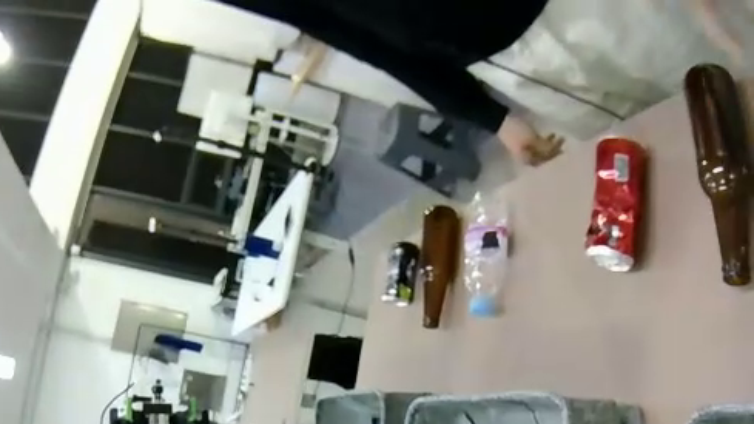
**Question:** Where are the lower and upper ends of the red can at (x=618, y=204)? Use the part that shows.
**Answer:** (x=609, y=270) and (x=623, y=138)

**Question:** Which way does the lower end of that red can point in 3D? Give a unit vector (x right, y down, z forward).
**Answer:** [-0.22, 0.94, -0.26]

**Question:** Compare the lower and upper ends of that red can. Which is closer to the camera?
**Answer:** lower

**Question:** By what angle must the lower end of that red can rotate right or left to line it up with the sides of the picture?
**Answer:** turn it right by 6°

